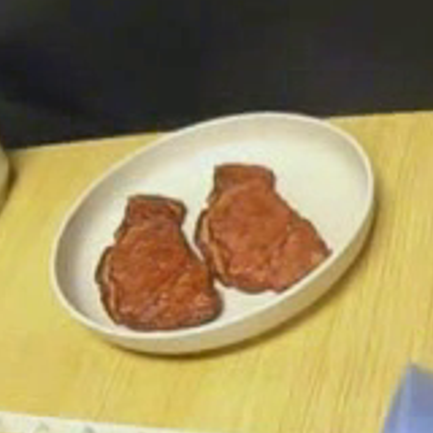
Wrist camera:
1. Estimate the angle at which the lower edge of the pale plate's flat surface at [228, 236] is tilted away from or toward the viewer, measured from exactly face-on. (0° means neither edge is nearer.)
49° toward the viewer
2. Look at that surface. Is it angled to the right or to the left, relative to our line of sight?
To the left
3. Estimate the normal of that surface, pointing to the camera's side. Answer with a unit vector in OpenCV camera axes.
[-0.33, -0.74, -0.59]
